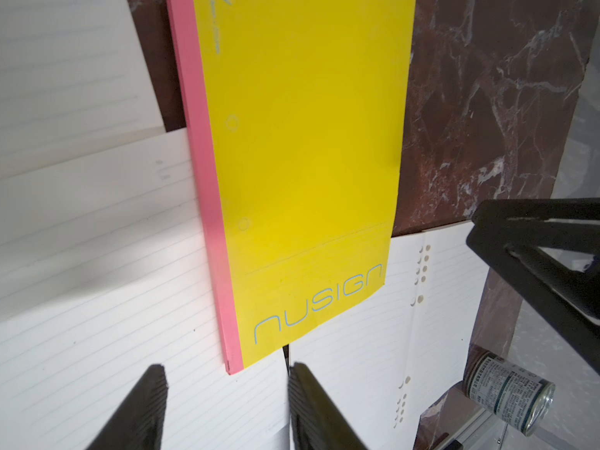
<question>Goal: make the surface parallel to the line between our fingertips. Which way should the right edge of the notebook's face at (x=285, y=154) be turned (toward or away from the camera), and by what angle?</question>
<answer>Turn it toward the camera by 26°</answer>
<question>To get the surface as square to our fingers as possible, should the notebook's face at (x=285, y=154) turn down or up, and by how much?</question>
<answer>Turn it down by 12°</answer>
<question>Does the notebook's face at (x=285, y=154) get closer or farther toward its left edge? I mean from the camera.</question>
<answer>Closer</answer>
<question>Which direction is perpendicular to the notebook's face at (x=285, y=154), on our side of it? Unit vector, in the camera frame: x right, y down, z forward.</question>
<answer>x=0.66, y=0.21, z=-0.72</answer>
